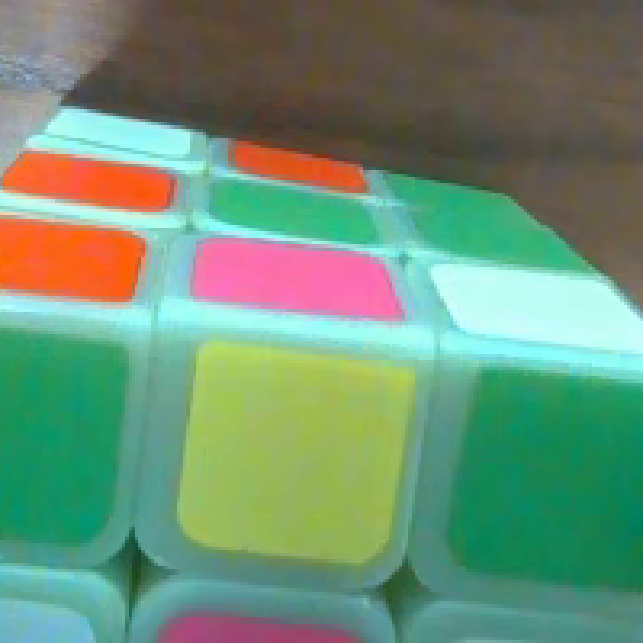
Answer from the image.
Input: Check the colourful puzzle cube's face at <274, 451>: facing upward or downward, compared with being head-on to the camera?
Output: Down.
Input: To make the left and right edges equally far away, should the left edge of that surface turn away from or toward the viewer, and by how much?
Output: Turn it away from the viewer by 5°.
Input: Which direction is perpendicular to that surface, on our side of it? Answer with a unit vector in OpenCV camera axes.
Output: (0.12, 0.35, -0.93)
